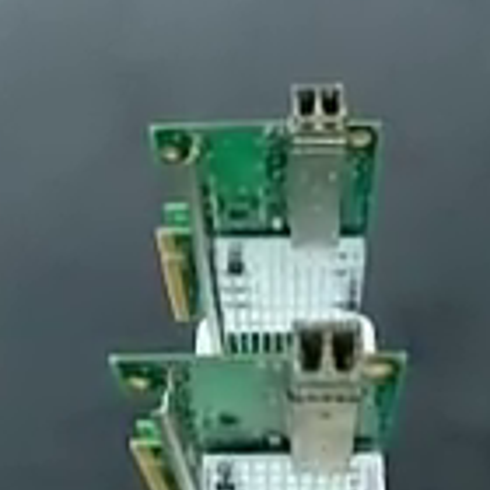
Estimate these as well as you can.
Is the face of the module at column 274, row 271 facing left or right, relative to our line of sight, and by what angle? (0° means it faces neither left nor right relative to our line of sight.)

left by 5 deg

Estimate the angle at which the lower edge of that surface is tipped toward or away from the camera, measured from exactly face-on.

away from the camera by 46 deg

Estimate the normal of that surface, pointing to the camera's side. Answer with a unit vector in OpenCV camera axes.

[-0.09, 0.69, -0.72]

